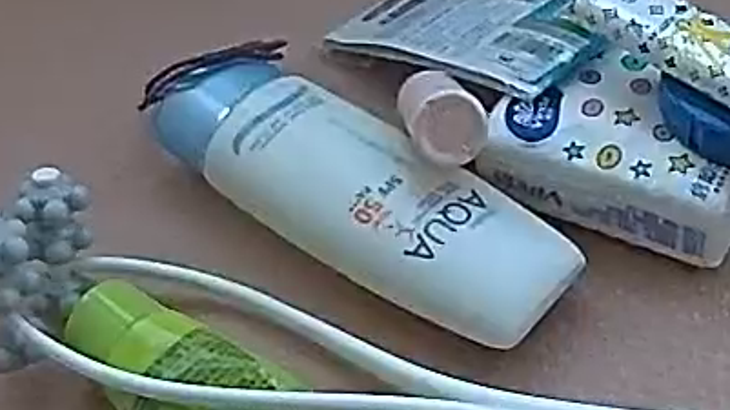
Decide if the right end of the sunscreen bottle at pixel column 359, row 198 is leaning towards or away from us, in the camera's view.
Towards.
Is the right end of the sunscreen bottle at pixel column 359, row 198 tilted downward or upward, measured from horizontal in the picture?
Down.
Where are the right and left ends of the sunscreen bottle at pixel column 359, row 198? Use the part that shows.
column 554, row 318 and column 168, row 75
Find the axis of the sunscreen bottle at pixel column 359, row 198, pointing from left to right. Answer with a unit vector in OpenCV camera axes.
x=0.72, y=0.44, z=-0.54
